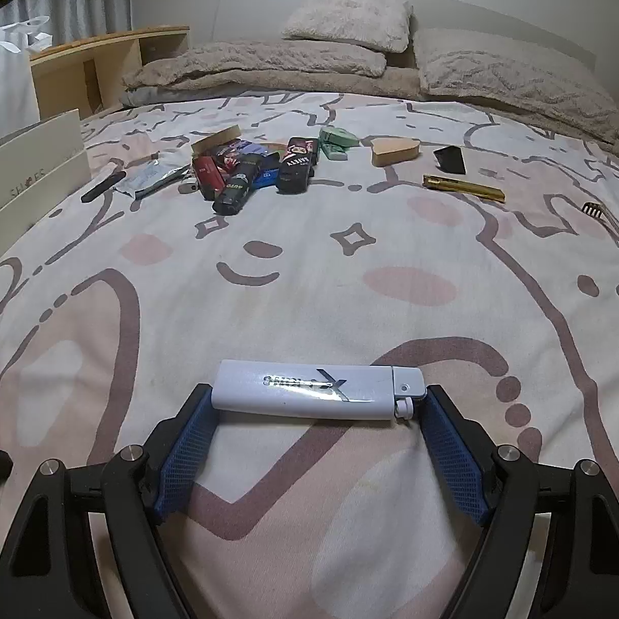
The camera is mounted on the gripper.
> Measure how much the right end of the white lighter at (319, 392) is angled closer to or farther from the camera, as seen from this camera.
5° closer
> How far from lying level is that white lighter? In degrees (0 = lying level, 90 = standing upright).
1°
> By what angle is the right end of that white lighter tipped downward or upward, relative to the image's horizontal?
3° down
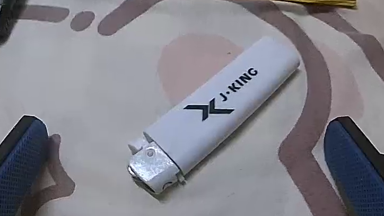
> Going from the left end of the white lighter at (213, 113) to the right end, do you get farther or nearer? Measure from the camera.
farther
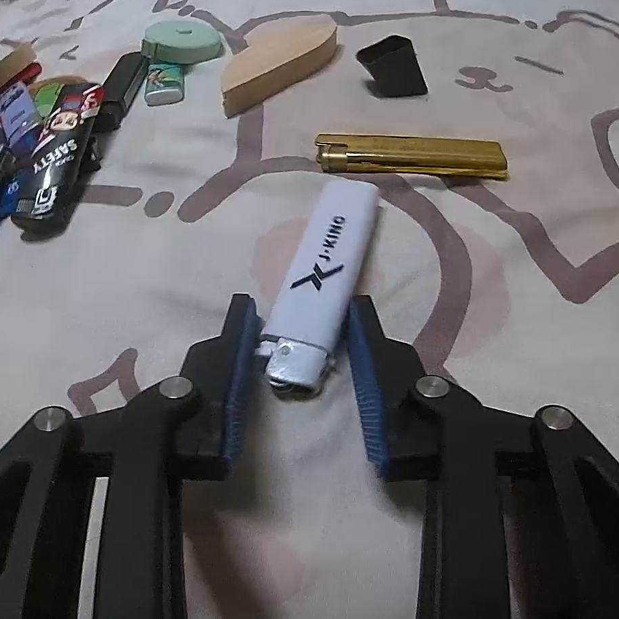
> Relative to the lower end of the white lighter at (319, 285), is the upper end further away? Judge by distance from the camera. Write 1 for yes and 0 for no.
1
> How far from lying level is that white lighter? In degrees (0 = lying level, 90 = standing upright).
1°
